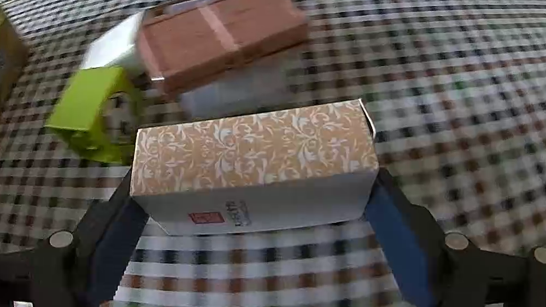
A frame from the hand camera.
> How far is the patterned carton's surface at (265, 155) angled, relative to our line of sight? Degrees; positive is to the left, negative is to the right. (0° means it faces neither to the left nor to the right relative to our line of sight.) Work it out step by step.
Normal (right, down, forward): (-0.06, -0.42, -0.90)
Result: 5
